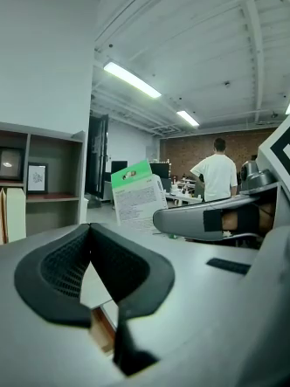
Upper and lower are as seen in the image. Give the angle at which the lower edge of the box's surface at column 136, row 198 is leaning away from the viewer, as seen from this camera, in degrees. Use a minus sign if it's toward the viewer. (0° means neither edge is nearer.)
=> 3
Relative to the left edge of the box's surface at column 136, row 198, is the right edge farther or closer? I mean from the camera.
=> closer
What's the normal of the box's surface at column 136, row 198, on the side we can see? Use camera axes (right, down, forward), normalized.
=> x=-0.29, y=0.02, z=-0.96
